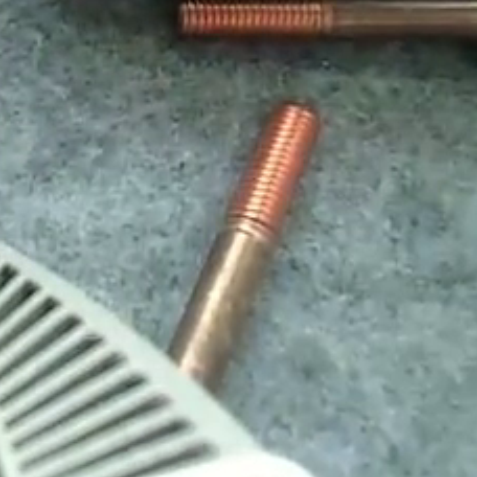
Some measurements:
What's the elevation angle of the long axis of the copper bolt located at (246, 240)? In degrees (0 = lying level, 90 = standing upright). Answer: 3°.
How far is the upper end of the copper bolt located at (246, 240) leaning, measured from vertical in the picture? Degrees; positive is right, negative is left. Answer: 22
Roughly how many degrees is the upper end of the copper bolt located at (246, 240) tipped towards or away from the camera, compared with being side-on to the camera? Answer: Away by 24°.
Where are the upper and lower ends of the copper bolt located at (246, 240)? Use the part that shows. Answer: (302, 104) and (190, 379)
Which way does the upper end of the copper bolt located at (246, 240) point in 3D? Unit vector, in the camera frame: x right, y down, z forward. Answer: (0.36, -0.85, 0.40)
